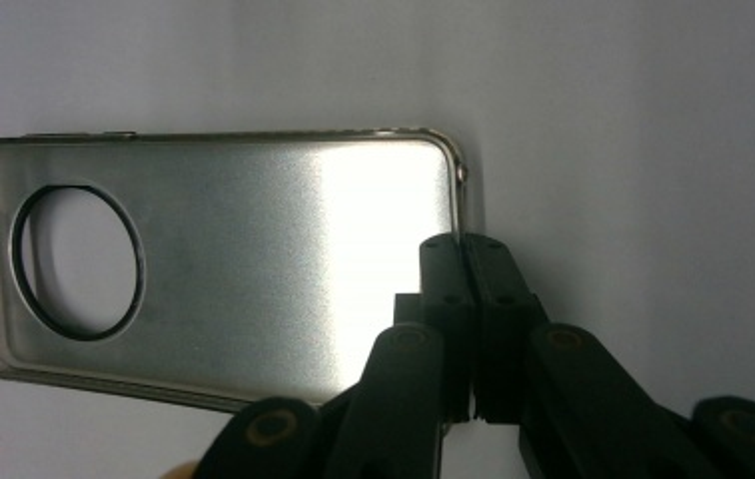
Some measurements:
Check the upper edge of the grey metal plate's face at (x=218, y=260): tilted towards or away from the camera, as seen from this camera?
towards
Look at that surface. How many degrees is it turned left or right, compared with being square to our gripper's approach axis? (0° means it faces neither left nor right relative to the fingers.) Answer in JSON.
{"direction": "left", "degrees": 16}
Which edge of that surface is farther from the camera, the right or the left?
left
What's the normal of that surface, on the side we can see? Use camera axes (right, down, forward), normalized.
[-0.37, 0.15, -0.92]
